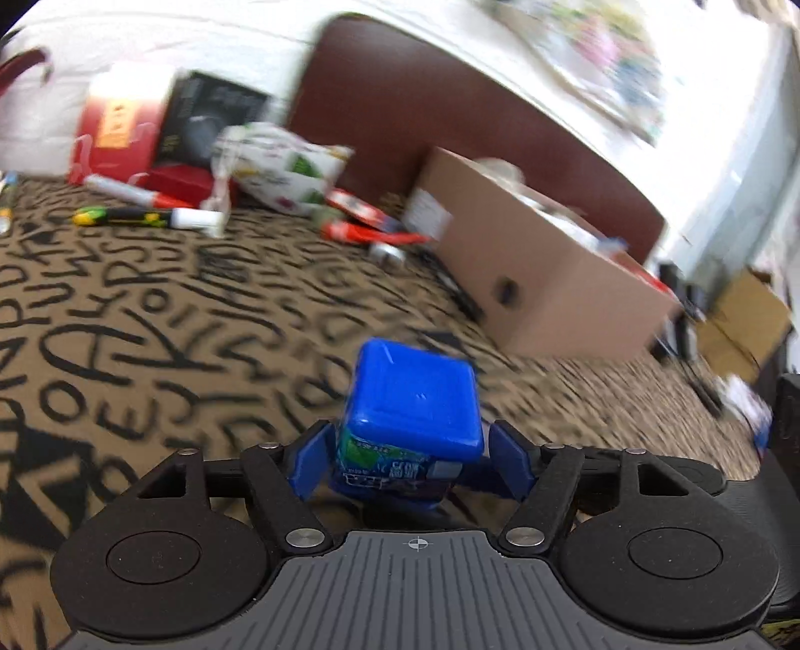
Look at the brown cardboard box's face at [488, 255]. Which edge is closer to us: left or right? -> right
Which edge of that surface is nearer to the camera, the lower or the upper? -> lower
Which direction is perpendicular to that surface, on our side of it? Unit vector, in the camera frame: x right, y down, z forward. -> x=-0.85, y=-0.08, z=-0.52
